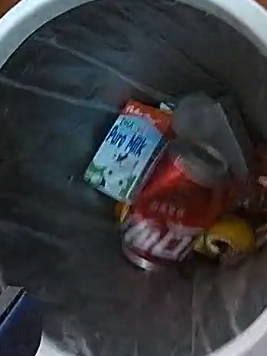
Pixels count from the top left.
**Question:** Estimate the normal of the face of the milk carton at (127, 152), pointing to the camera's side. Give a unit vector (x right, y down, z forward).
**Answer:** x=-0.22, y=-0.29, z=-0.93

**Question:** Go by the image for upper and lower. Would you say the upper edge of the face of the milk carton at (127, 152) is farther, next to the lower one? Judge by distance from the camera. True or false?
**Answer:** True

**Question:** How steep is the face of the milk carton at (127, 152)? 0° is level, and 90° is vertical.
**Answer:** 20°

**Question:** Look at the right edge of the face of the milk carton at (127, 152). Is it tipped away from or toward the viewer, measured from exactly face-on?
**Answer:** Toward

